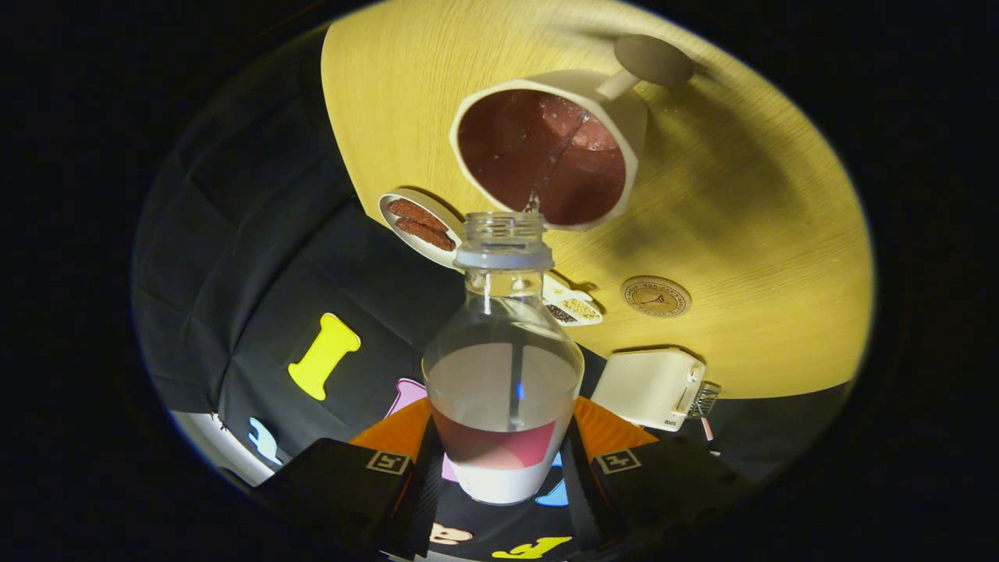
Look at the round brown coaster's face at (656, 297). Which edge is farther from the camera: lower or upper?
The lower edge.
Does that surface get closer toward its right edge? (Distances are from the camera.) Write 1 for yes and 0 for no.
1
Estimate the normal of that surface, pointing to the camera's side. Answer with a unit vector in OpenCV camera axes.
x=-0.51, y=0.80, z=-0.31
